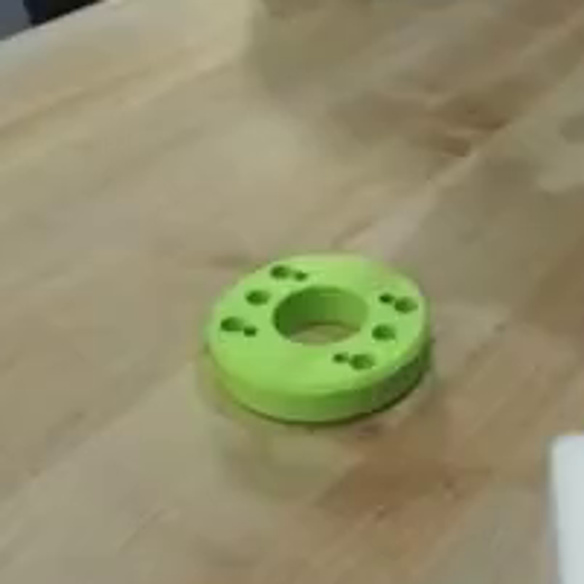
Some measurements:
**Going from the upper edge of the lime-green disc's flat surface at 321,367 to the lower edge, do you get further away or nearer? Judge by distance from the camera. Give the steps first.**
Normal (right, down, forward): (-0.09, -0.79, -0.61)
Result: Nearer

